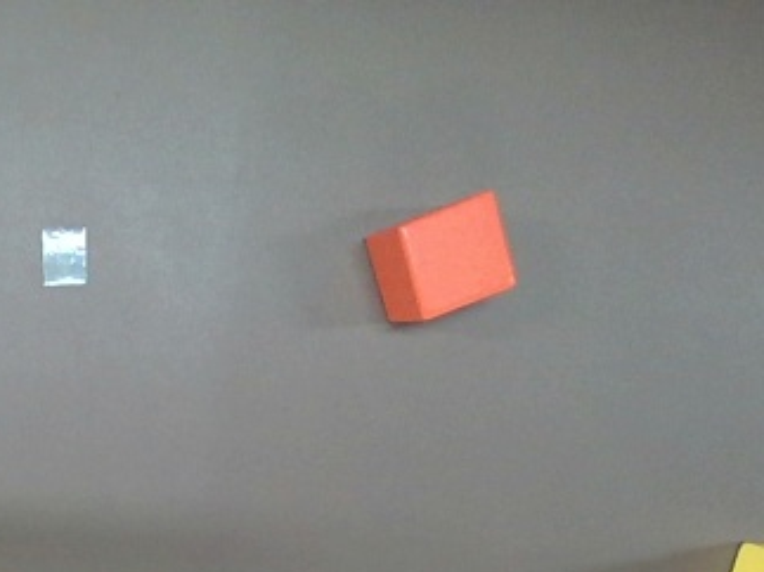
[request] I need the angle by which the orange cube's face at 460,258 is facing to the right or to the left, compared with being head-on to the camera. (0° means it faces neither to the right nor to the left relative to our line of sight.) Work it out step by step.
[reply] Normal (right, down, forward): x=0.38, y=-0.04, z=-0.92
Result: 26° right
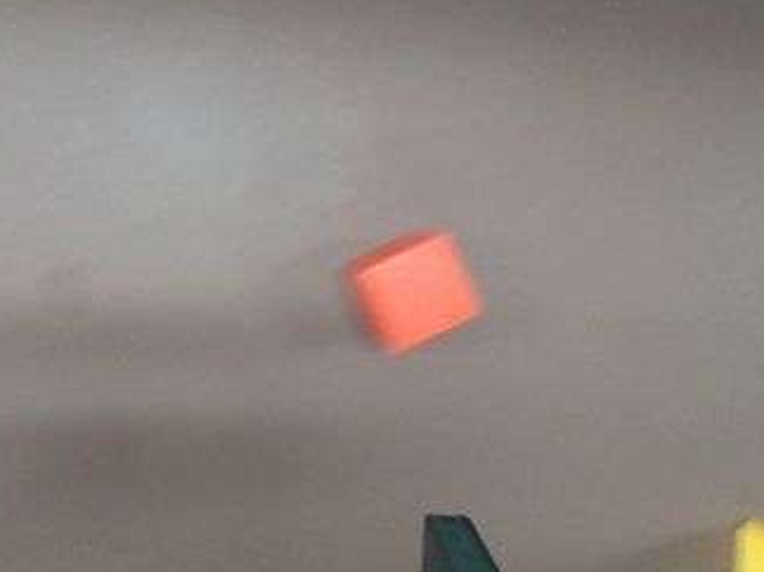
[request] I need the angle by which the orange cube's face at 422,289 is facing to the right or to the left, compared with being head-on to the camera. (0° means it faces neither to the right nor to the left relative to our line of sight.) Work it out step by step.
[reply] Normal (right, down, forward): x=0.28, y=0.08, z=-0.96
Result: 19° right
